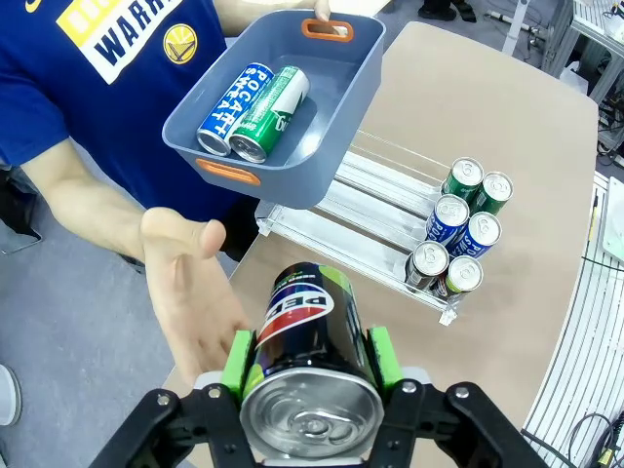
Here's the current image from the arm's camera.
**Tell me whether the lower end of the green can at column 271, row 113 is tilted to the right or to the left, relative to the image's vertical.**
Left.

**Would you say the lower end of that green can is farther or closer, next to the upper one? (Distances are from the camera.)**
Closer.

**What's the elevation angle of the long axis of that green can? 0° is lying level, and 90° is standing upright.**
1 degree.

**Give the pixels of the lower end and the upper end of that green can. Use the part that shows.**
column 242, row 157 and column 301, row 70

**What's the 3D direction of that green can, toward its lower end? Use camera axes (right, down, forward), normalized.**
x=-0.43, y=0.86, z=-0.28

